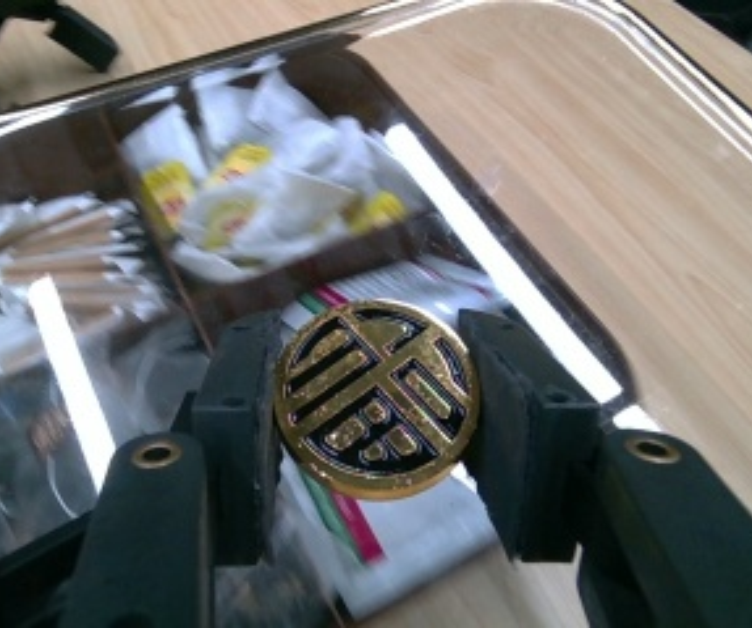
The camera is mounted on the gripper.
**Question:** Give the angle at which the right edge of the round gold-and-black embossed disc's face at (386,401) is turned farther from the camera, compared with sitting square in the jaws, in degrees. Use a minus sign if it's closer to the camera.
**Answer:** -3

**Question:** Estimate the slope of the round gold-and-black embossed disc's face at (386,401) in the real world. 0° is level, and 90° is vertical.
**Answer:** 4°

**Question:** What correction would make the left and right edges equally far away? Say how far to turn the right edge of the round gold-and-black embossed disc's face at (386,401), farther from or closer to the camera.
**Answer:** Turn it closer to the camera by 3°

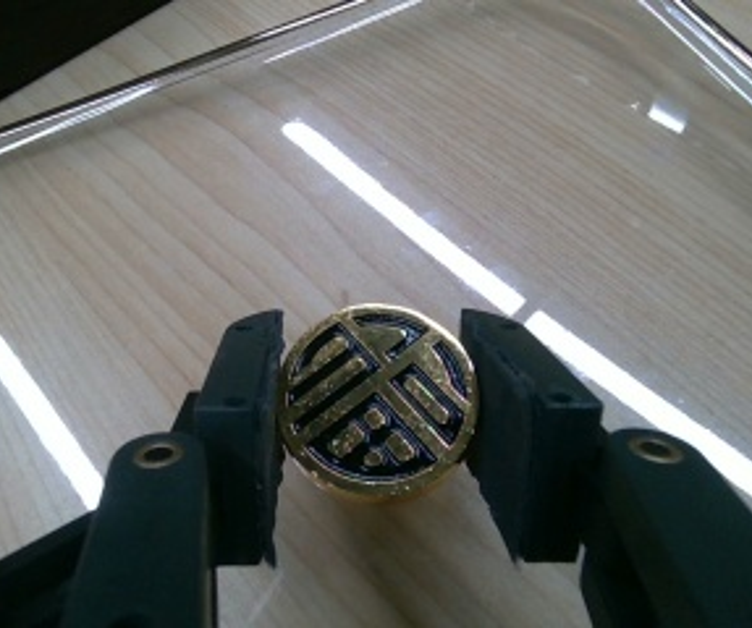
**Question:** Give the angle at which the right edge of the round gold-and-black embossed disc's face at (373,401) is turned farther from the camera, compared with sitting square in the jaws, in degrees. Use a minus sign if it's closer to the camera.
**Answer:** -6

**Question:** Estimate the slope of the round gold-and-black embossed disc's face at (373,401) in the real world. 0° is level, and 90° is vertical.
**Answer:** 2°

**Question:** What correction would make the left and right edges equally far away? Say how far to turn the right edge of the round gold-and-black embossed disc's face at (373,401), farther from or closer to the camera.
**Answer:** Turn it farther from the camera by 1°

